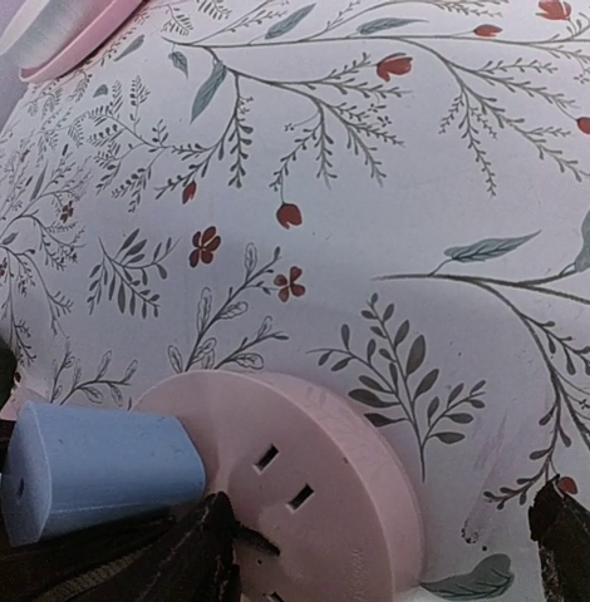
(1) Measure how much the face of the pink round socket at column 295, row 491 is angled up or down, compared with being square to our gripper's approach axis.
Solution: 36° up.
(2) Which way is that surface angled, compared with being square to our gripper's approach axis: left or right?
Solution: Left.
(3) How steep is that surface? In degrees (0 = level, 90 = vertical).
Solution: 4°.
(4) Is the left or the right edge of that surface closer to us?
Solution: Right.
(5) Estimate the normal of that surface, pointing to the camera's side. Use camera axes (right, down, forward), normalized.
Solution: [-0.47, -0.18, -0.87]
